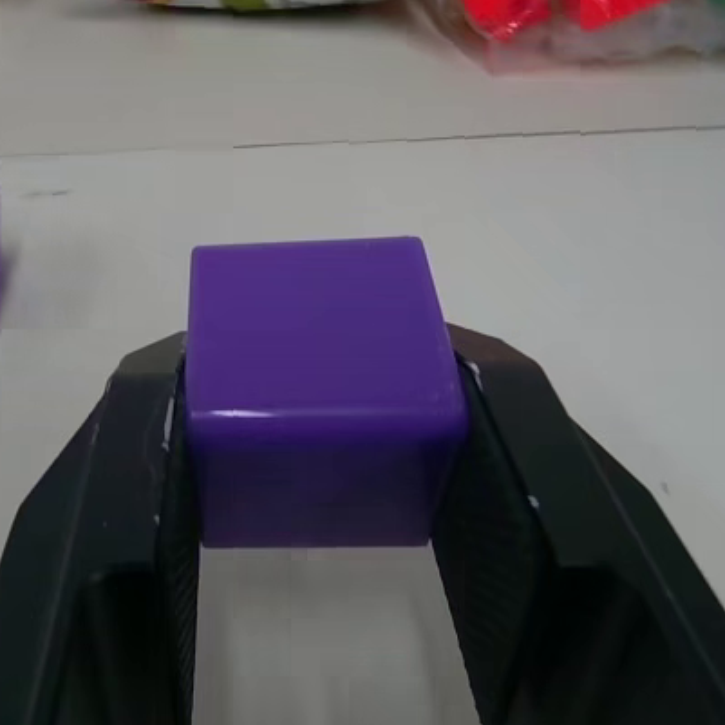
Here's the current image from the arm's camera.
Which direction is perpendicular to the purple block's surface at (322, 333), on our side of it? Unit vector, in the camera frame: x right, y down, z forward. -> (0.09, -0.66, -0.75)
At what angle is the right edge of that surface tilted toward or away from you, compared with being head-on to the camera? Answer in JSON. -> {"direction": "away", "degrees": 4}
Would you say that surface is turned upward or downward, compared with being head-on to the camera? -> Up
